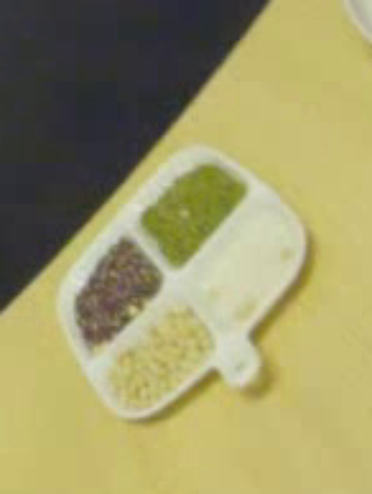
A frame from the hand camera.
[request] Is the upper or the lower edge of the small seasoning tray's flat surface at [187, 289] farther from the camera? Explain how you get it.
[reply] Normal (right, down, forward): (-0.56, -0.48, -0.67)
Result: the upper edge
